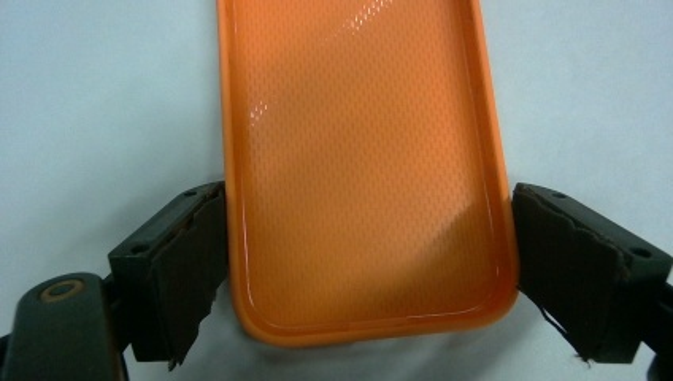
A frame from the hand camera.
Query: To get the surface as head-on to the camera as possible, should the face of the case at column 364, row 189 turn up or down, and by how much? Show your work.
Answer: Normal (right, down, forward): [-0.02, -0.13, -0.99]
Result: turn it down by 8°
